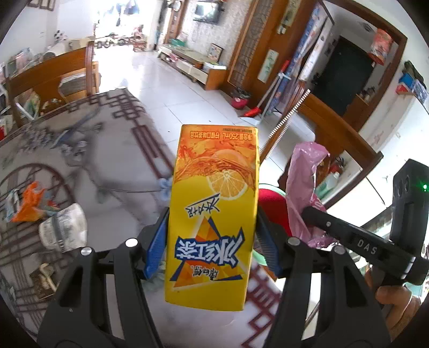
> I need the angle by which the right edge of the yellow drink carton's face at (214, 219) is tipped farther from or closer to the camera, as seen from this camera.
closer by 5 deg
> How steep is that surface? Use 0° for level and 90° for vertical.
31 deg
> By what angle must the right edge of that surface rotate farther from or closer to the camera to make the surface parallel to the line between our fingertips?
turn it farther from the camera by 6 deg
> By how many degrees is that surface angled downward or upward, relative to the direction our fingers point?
up by 31 deg
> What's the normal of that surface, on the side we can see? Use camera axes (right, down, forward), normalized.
x=-0.08, y=-0.23, z=-0.97
